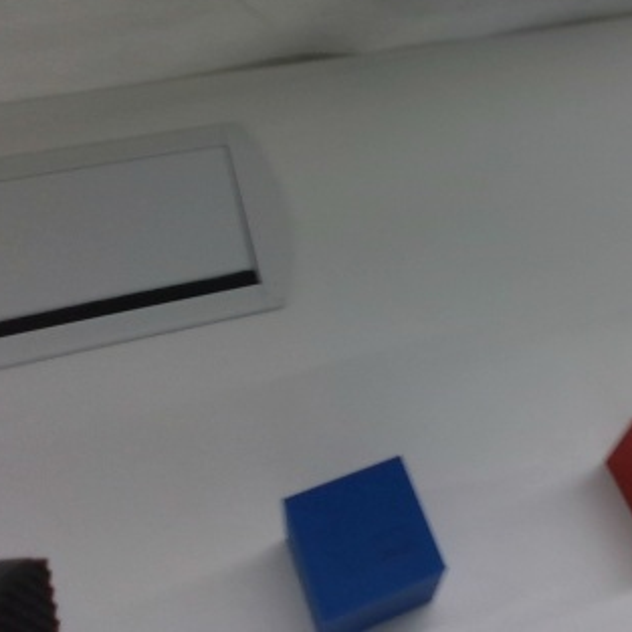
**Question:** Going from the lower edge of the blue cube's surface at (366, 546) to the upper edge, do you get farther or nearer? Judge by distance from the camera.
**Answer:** Farther.

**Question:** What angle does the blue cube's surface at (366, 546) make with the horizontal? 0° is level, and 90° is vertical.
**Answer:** 2°.

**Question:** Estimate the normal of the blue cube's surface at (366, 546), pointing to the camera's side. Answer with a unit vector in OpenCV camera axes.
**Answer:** x=-0.09, y=-0.38, z=-0.92

